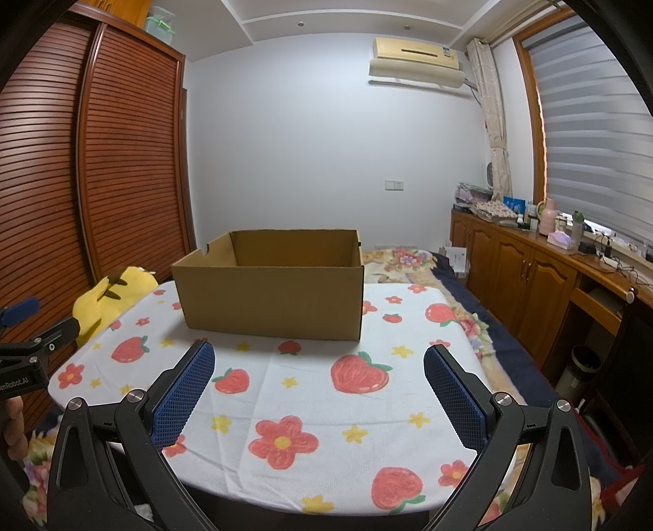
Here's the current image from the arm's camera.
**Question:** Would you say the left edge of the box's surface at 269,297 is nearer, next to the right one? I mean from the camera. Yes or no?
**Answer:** no

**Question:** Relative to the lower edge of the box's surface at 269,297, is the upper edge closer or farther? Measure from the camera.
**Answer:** closer

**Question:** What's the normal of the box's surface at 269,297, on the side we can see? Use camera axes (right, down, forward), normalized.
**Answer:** x=-0.07, y=0.39, z=-0.92

